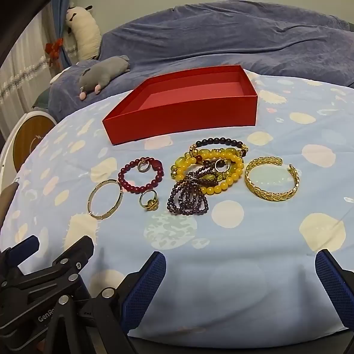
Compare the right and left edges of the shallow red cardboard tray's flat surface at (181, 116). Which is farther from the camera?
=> The left edge
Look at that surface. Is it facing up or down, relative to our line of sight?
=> Down
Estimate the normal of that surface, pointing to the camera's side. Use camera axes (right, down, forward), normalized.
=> x=-0.15, y=0.70, z=-0.70
